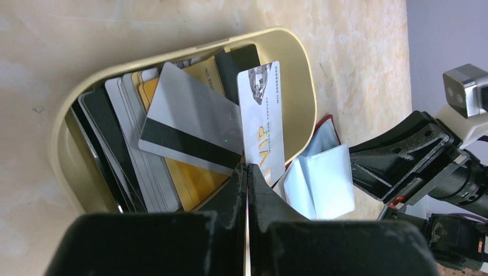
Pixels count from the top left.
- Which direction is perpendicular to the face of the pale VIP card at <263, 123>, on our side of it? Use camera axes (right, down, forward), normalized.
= (0.81, 0.14, -0.58)
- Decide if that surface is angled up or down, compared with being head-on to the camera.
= down
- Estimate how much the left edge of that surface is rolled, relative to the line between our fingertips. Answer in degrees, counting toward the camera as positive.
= 55
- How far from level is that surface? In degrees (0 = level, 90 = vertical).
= 12°
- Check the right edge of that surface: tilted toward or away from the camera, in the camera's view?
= away
